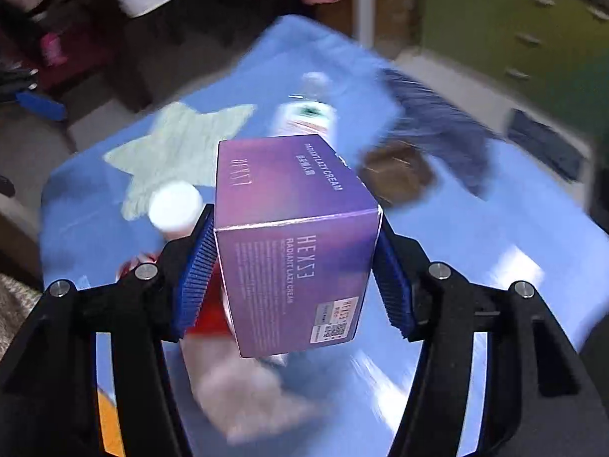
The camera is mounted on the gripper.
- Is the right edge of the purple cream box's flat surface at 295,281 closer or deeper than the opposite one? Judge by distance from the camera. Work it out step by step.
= Normal (right, down, forward): (0.19, 0.58, -0.79)
Result: Deeper.
